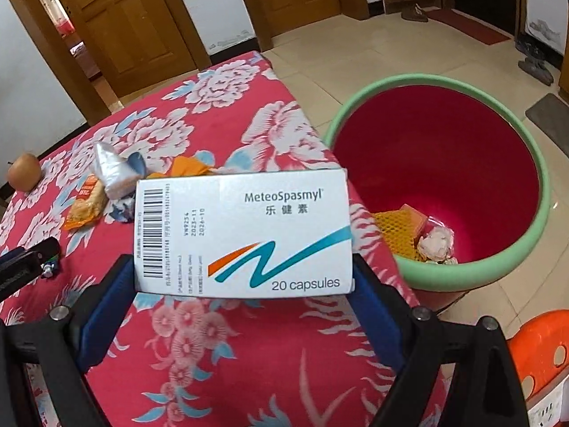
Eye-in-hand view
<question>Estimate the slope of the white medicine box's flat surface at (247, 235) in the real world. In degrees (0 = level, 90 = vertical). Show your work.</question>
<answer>Normal (right, down, forward): [0.03, -0.14, -0.99]
Up: [-0.20, -0.56, -0.80]
Result: 30°</answer>
